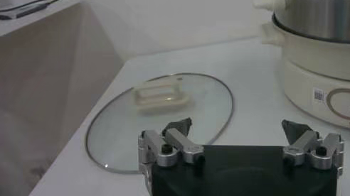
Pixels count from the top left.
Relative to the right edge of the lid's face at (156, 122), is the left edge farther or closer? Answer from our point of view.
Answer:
farther
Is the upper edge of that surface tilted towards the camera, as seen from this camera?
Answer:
no
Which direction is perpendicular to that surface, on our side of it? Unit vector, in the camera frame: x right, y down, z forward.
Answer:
(-0.25, -0.79, -0.55)
